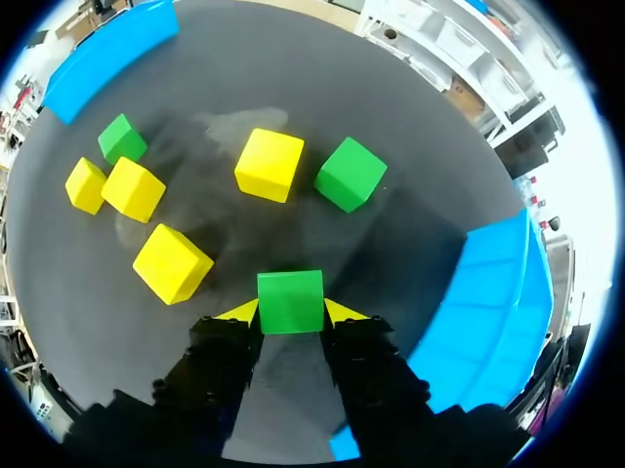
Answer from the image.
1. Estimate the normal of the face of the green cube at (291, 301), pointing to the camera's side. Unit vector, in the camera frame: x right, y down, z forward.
x=0.14, y=-0.11, z=-0.98
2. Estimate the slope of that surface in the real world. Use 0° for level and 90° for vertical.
4°
